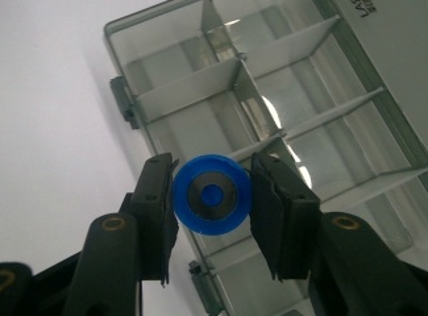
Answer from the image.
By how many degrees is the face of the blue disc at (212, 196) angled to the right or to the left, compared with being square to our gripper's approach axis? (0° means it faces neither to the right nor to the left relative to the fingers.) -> 1 degree left
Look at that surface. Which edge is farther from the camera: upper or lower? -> lower
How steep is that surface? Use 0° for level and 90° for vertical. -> 15 degrees
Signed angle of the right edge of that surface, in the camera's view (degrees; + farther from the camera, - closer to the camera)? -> 5
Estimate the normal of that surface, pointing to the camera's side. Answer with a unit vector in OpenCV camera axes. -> (0.09, 0.08, -0.99)
